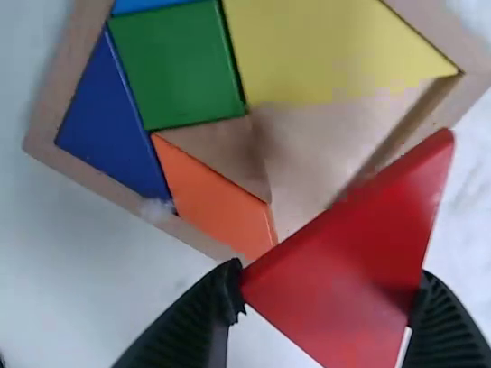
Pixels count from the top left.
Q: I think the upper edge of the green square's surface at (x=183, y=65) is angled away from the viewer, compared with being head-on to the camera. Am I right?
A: No.
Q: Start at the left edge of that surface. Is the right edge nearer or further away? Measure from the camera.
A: Nearer.
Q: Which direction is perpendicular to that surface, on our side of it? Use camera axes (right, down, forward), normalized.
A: [-0.13, 0.45, -0.88]
